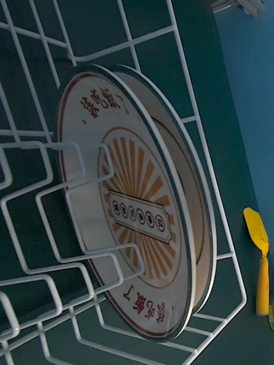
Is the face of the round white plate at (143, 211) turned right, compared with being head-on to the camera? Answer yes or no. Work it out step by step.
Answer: Normal (right, down, forward): (-0.87, 0.21, -0.44)
Result: no
